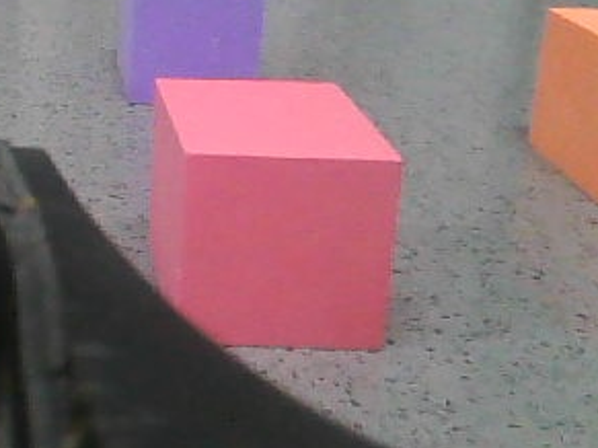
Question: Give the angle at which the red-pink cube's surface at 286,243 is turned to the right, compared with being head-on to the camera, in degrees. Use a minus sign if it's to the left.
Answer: 13

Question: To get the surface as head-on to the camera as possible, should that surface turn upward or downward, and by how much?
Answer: Turn it up by 30°.

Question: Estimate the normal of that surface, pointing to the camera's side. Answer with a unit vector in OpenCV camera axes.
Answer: [0.20, 0.48, -0.85]

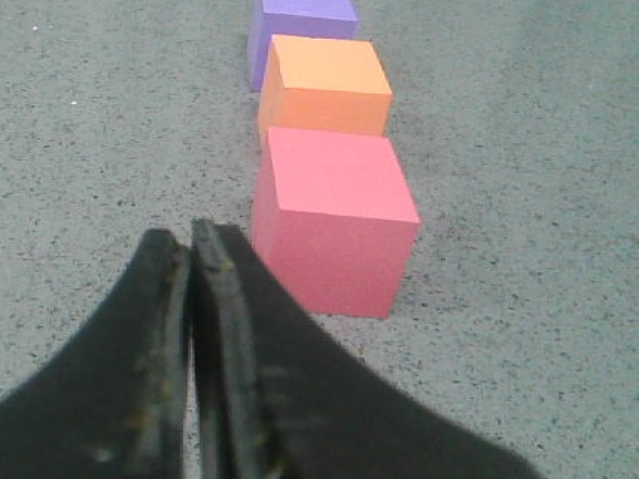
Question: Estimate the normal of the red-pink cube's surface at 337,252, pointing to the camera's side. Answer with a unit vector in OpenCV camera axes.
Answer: [0.09, 0.70, -0.71]

